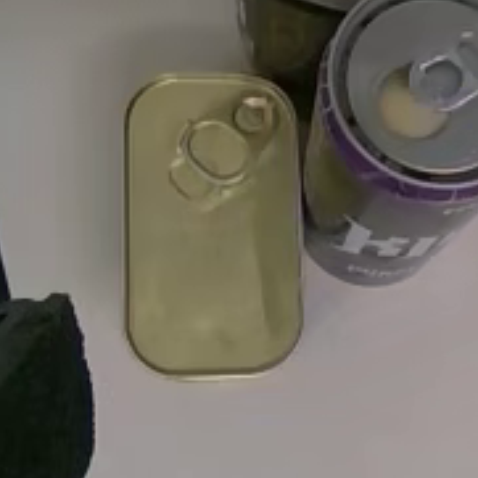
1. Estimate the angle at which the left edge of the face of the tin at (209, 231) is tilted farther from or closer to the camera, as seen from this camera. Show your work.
Normal (right, down, forward): [-0.05, -0.19, -0.98]
Result: farther from the camera by 4 degrees
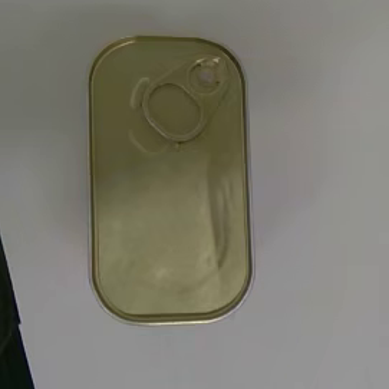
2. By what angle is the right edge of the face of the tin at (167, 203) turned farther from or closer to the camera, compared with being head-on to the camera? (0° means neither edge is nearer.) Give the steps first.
Normal (right, down, forward): [0.01, -0.08, -1.00]
Result: closer to the camera by 2 degrees
